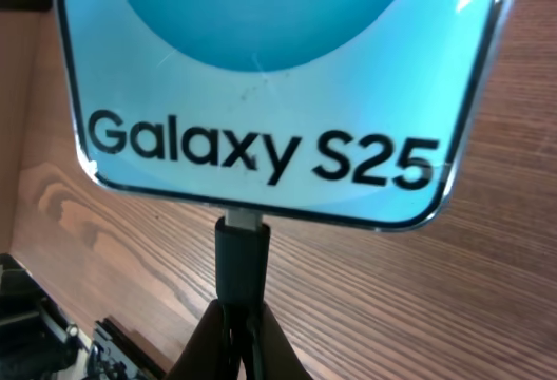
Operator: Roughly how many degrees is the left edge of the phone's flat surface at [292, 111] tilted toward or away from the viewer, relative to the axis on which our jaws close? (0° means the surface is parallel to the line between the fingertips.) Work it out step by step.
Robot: Normal (right, down, forward): x=-0.10, y=0.34, z=-0.94
Line between the fingertips: x=0.99, y=0.01, z=0.11
Result: 11° away.
